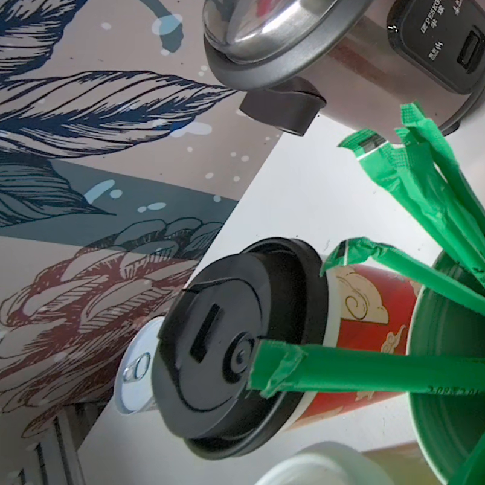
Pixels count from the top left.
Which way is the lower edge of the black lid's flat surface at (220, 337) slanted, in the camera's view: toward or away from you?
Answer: toward me
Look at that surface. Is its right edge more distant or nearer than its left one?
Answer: nearer
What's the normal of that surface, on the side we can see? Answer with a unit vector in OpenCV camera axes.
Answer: (-0.84, -0.22, -0.50)
